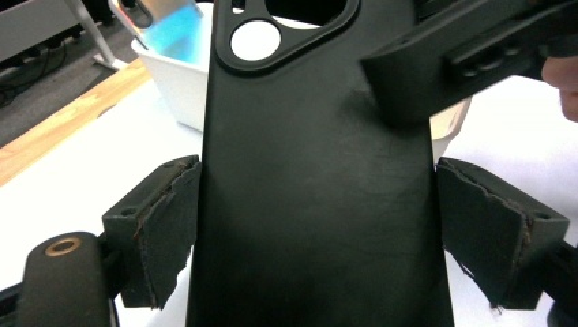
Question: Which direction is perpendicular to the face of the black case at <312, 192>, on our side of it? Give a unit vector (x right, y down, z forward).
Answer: x=-0.01, y=-0.19, z=-0.98

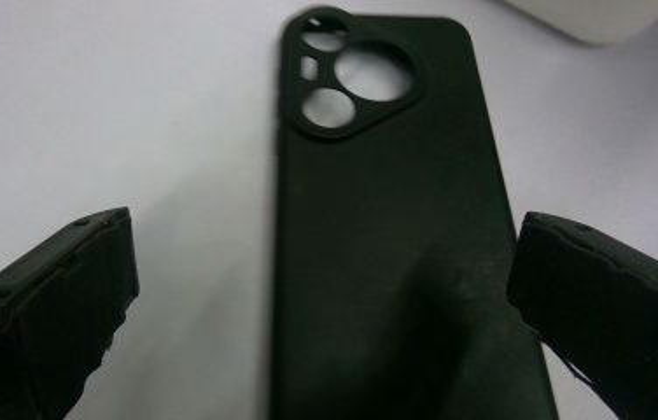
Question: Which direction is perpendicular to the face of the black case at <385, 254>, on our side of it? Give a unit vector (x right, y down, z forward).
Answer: x=0.14, y=-0.35, z=-0.93

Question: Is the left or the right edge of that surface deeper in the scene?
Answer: right

